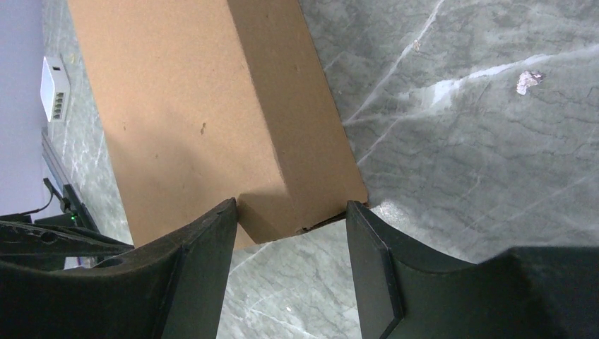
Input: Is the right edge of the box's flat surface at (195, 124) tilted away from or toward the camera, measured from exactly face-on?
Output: toward the camera
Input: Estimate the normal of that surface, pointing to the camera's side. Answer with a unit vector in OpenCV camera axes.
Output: [-0.63, 0.13, -0.77]
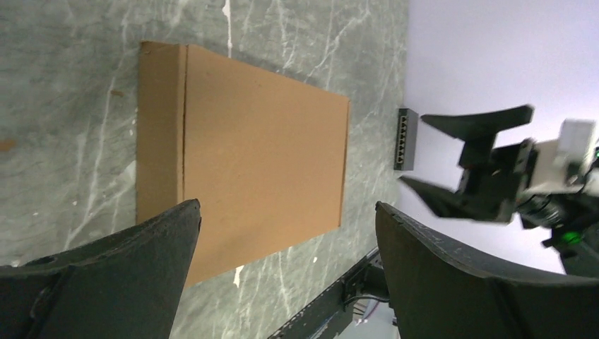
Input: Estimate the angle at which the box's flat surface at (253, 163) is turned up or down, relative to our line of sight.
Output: 6° down
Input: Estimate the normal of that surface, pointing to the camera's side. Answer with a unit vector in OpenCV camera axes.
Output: [0.81, 0.09, -0.58]
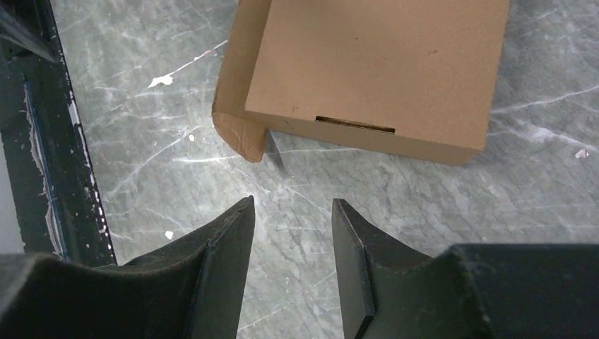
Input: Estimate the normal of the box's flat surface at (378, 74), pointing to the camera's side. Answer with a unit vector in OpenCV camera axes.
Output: [-0.25, -0.11, -0.96]
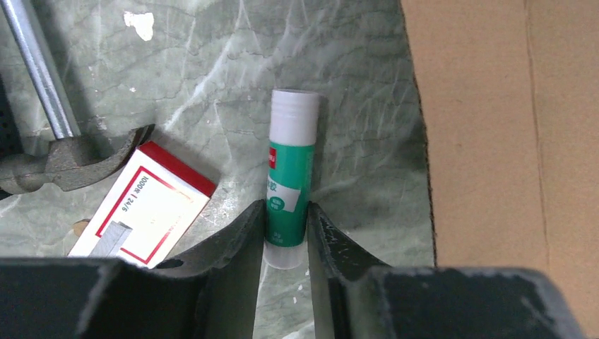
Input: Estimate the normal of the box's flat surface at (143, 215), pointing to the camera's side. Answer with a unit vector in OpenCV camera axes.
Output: [0.03, 0.32, -0.95]
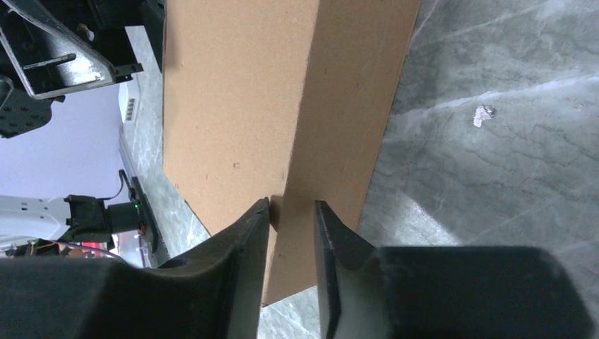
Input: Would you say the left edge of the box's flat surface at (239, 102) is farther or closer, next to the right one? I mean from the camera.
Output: farther
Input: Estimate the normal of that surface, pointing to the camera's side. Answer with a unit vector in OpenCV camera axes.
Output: [-0.77, 0.09, -0.63]
